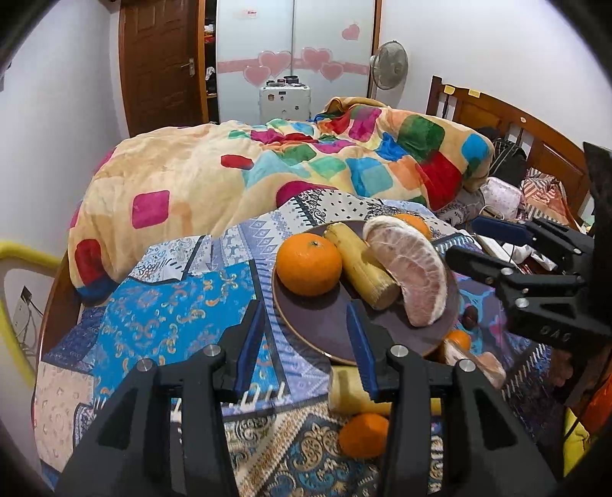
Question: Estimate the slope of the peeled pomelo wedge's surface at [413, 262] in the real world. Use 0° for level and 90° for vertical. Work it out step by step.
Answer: Normal (right, down, forward): [-0.22, -0.10, -0.97]
Up: [0.00, -0.74, -0.67]
Result: 43°

